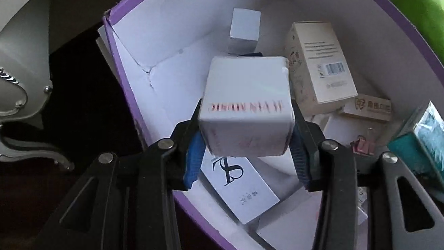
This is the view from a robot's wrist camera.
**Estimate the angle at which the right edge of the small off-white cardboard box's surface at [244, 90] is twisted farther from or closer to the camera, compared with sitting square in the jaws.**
6° closer.

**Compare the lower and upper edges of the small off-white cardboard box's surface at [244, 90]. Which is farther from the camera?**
Upper.

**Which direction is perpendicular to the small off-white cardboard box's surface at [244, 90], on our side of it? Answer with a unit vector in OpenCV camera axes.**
x=-0.17, y=-0.45, z=-0.88

